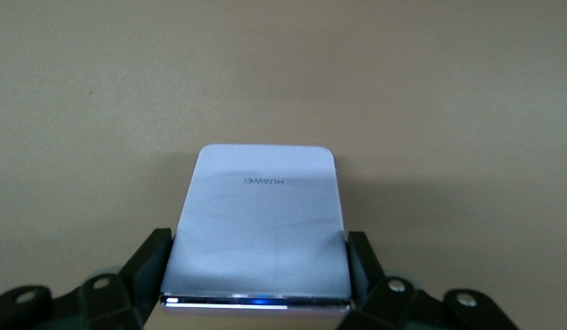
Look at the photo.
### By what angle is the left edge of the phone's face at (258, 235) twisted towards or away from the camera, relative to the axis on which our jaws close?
towards by 2 degrees

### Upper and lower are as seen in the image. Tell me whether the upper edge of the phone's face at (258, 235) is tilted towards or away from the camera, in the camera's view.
away

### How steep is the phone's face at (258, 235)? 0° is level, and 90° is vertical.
47 degrees

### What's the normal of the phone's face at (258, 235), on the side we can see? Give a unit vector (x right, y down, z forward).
(0.03, -0.70, -0.72)

